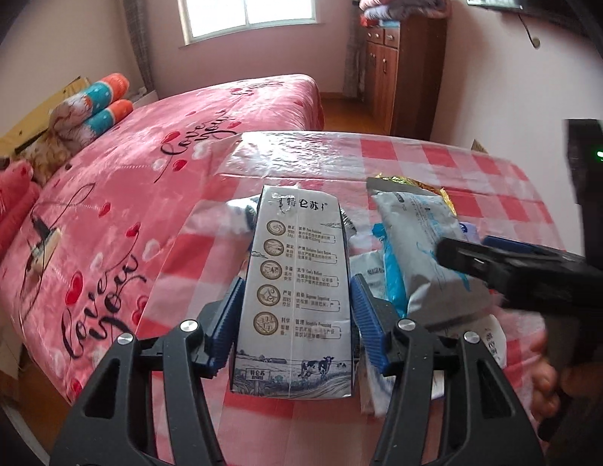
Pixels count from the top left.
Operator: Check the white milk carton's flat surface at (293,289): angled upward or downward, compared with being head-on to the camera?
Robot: Up
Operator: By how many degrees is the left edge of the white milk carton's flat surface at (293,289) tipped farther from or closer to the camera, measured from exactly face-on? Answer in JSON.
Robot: {"direction": "closer", "degrees": 4}
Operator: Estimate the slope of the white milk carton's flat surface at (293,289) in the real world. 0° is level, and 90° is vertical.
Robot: 8°
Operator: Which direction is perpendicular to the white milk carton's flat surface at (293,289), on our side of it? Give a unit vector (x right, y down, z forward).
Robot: x=0.08, y=-0.65, z=-0.76
